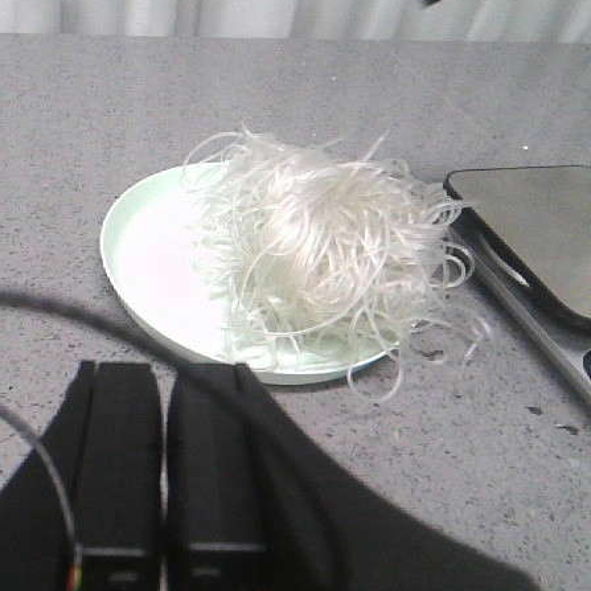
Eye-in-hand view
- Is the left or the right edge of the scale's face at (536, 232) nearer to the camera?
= Left
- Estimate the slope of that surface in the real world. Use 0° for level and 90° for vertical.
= 1 degree
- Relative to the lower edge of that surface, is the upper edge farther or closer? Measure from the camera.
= Farther
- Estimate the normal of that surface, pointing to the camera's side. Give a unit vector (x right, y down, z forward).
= (0.24, -0.72, -0.65)
